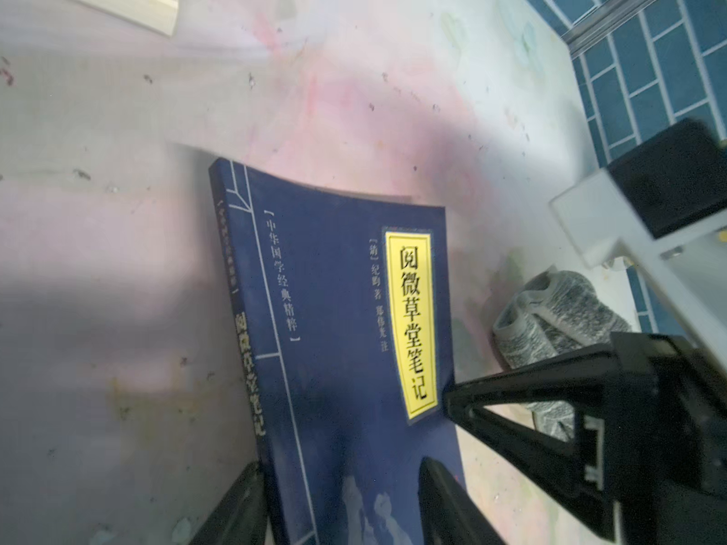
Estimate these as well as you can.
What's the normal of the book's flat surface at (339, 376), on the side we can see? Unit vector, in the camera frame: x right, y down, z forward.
(0.69, -0.23, -0.68)

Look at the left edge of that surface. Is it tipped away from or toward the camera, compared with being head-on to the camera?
toward the camera

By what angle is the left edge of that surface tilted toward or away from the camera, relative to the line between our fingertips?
toward the camera by 41 degrees

